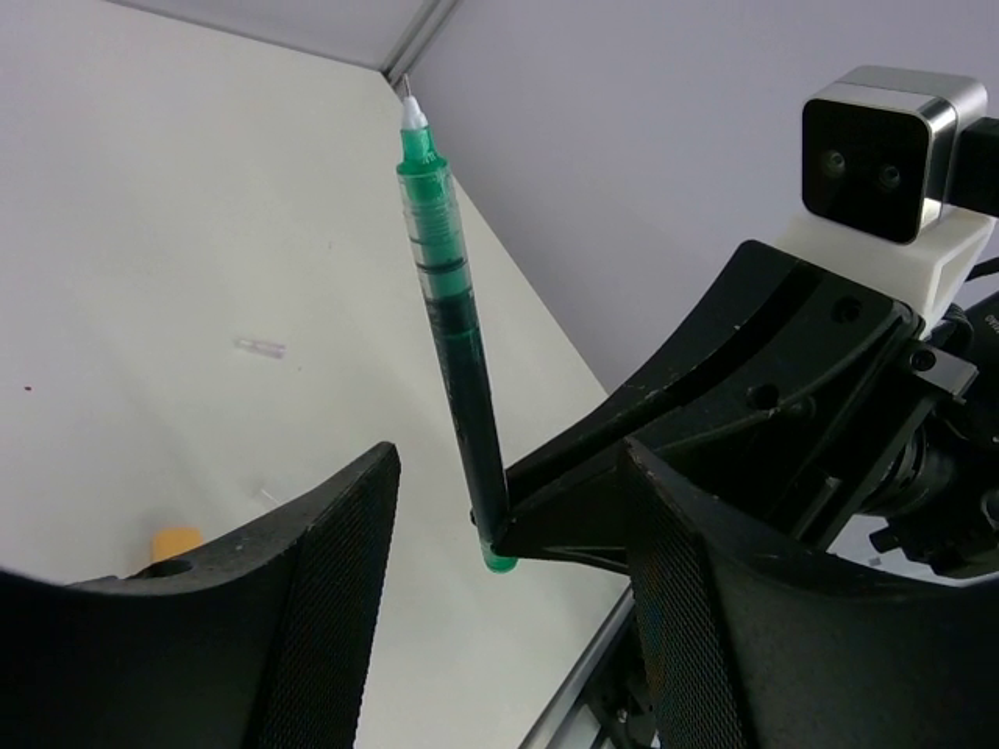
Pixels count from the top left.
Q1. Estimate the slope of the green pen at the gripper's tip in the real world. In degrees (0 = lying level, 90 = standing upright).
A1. 42 degrees

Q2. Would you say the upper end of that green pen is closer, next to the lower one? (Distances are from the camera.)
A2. Yep

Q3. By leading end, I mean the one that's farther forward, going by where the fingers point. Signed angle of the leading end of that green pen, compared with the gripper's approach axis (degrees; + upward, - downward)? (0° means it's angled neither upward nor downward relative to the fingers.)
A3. 75

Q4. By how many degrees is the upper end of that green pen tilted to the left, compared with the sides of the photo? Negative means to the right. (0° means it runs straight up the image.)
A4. 11

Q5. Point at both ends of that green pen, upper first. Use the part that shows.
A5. column 405, row 78 and column 504, row 571

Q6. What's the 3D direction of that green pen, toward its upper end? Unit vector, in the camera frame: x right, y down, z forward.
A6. [-0.13, -0.81, -0.57]

